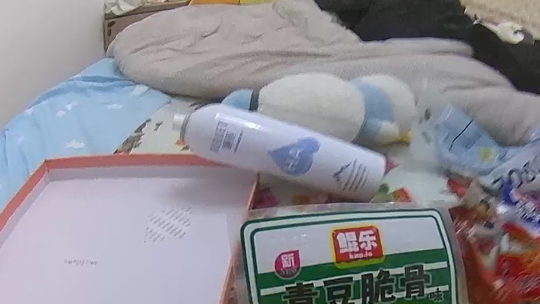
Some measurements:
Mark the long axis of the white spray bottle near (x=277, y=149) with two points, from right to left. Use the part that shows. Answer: (x=380, y=185) and (x=174, y=120)
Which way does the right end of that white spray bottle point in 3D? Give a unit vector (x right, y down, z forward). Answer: (0.95, 0.32, 0.05)
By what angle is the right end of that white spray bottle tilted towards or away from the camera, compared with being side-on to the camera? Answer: 4° away.
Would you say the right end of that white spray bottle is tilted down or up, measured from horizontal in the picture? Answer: Down.
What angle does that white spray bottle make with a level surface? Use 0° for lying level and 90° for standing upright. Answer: 15°.
